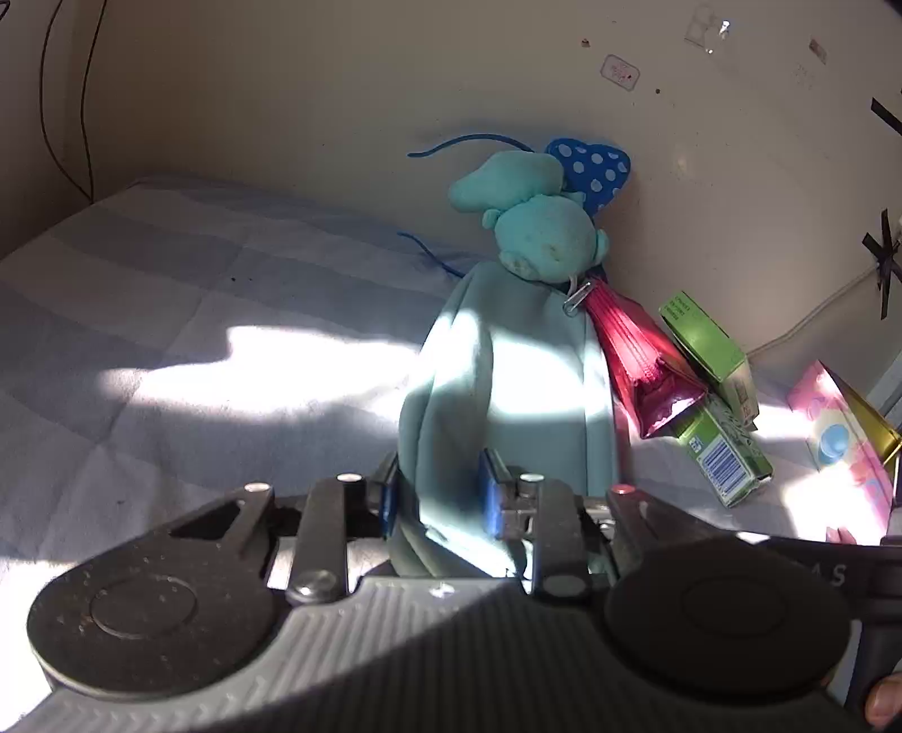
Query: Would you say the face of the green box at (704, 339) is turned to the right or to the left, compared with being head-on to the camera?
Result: left
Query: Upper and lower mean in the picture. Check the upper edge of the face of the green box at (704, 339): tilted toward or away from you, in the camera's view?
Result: away
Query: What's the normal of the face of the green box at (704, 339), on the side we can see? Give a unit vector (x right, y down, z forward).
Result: [-0.68, -0.38, -0.63]
